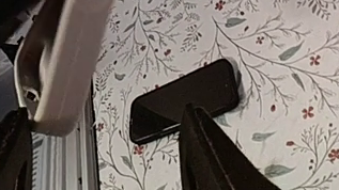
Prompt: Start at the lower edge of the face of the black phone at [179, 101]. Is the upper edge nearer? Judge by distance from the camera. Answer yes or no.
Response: No

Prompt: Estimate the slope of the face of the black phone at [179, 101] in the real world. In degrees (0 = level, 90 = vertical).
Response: 1 degree

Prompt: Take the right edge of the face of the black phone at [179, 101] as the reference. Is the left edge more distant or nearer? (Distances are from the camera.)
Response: More distant

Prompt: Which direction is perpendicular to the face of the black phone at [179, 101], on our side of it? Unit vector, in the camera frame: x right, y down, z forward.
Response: [-0.54, -0.47, -0.70]

